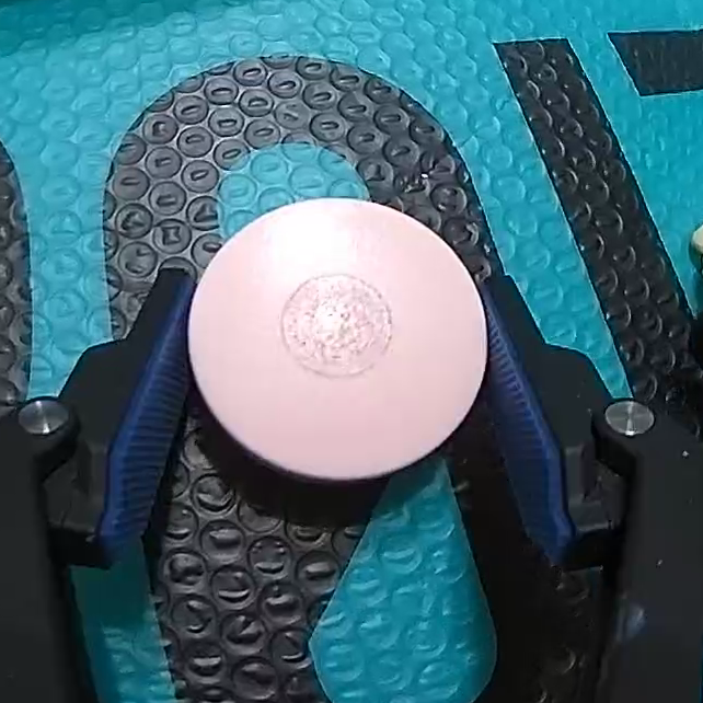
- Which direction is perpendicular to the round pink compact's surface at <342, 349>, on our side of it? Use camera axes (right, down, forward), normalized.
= [0.11, -0.24, -0.97]
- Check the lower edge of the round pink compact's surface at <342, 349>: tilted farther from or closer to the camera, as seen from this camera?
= closer to the camera
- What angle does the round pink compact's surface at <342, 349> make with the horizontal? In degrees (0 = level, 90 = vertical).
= 4°
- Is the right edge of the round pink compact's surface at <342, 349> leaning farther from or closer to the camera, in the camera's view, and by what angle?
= 6° farther from the camera
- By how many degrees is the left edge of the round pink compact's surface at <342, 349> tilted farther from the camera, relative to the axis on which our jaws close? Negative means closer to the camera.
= -4
